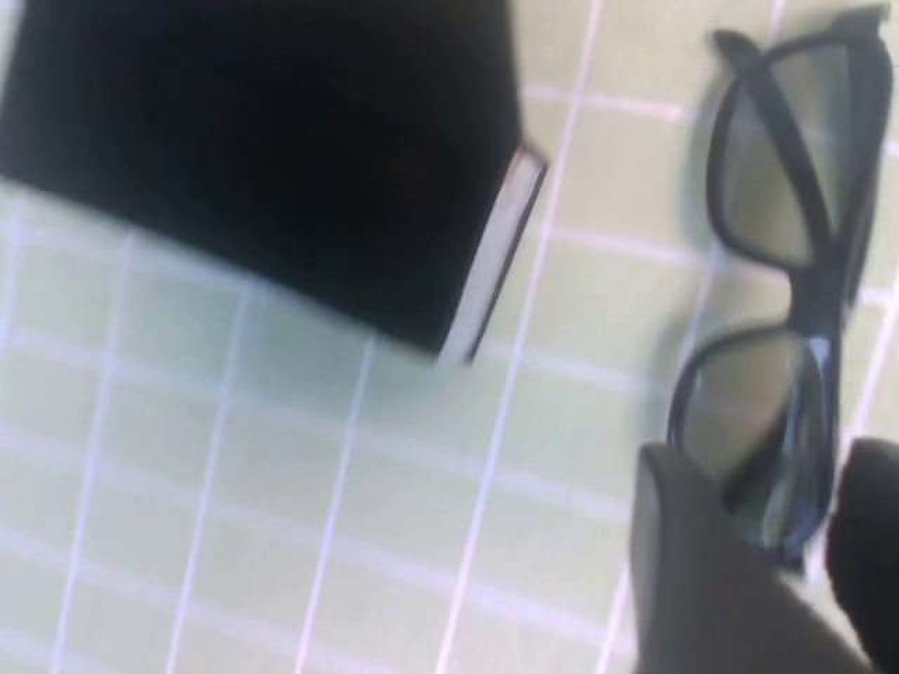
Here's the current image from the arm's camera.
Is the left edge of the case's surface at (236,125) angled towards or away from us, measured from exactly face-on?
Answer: Away
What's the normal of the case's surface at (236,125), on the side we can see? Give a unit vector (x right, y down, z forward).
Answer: x=-0.32, y=0.03, z=-0.95
